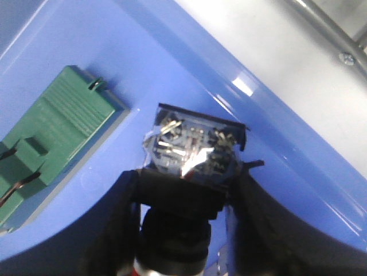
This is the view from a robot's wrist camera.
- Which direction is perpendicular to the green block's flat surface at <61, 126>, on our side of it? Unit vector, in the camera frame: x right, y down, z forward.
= [-0.08, 0.08, -0.99]
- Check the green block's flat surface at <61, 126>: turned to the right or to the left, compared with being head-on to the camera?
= Left.
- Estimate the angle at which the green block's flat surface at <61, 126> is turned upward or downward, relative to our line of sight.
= Down by 3°.
